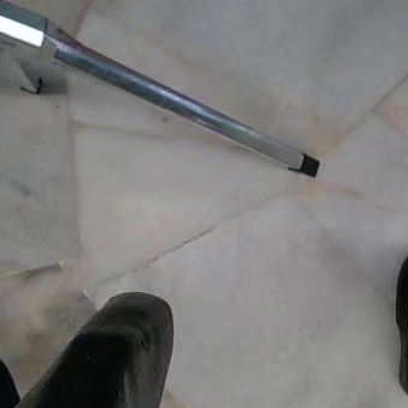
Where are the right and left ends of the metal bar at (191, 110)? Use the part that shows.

(317, 170) and (44, 40)

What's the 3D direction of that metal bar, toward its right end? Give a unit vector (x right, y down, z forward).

x=0.76, y=0.23, z=0.60

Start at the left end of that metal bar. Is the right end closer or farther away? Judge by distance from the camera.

Farther away.

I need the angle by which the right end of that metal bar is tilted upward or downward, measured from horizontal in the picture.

25 deg down.

